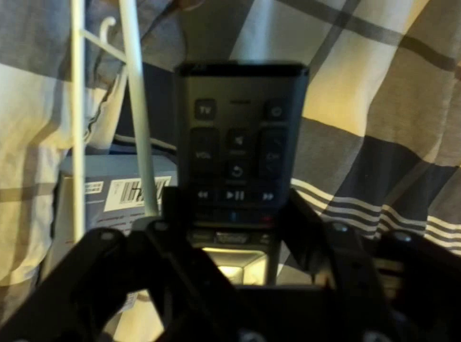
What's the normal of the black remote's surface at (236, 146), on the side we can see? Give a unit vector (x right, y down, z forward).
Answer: x=0.06, y=0.39, z=-0.92
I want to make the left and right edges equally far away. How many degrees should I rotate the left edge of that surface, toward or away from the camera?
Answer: turn it 4° away from the camera
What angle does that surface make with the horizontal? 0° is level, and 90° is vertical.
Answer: 17°
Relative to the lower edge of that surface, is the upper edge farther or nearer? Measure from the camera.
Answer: nearer
